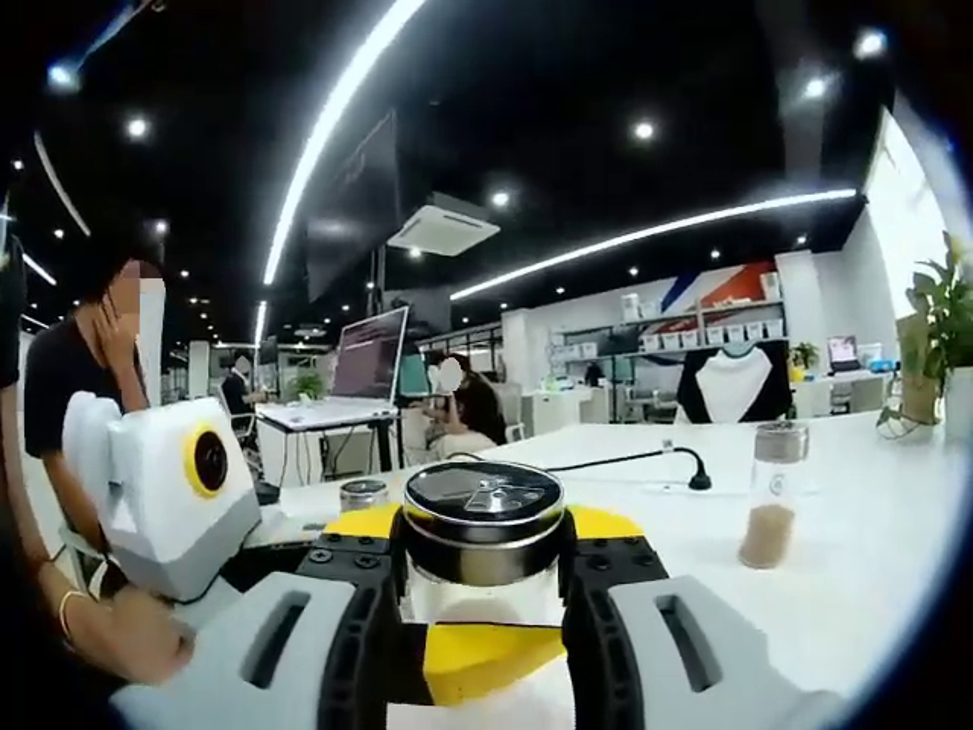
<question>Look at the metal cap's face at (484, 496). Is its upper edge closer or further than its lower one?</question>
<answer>Further</answer>
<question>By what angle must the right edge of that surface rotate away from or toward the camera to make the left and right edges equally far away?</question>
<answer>Turn it toward the camera by 2°</answer>
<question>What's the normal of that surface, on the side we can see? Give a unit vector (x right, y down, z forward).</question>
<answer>(0.02, -1.00, -0.10)</answer>
